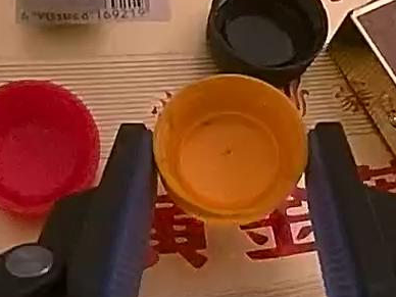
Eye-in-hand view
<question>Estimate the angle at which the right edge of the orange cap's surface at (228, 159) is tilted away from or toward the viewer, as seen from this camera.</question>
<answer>3° away</answer>
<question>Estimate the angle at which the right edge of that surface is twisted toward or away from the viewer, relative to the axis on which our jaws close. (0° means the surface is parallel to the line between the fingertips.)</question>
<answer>3° away</answer>
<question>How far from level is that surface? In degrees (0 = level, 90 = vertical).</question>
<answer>16°</answer>
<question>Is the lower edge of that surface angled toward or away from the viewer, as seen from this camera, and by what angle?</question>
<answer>7° toward</answer>
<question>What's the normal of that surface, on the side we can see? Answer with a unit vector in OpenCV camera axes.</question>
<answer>x=0.01, y=-0.13, z=-0.99</answer>
